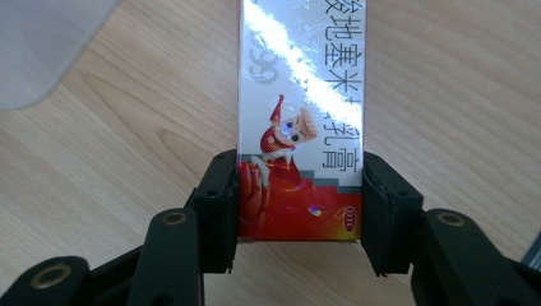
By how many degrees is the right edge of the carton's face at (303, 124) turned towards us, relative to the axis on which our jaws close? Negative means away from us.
2

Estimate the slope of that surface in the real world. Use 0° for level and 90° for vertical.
4°

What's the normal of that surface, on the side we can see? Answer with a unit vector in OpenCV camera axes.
(-0.02, 0.00, -1.00)

